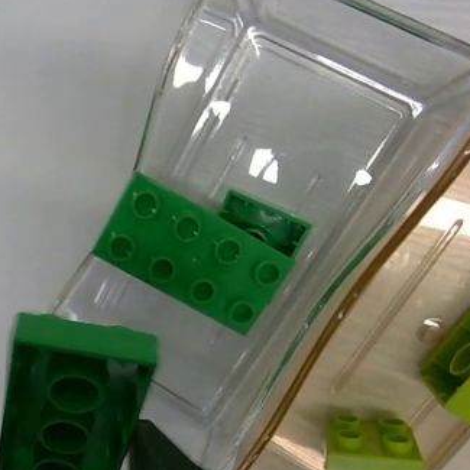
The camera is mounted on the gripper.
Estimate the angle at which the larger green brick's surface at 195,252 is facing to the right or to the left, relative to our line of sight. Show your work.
Normal (right, down, forward): (0.26, 0.12, -0.96)
Result: 11 degrees to the right

